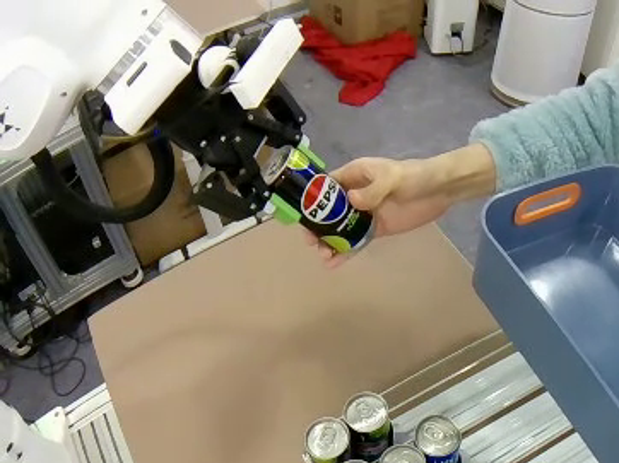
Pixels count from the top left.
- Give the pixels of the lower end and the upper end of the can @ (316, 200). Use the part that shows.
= (361, 246) and (272, 155)
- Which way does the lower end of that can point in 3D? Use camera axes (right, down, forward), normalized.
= [0.65, 0.64, 0.41]
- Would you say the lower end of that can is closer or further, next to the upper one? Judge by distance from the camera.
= further
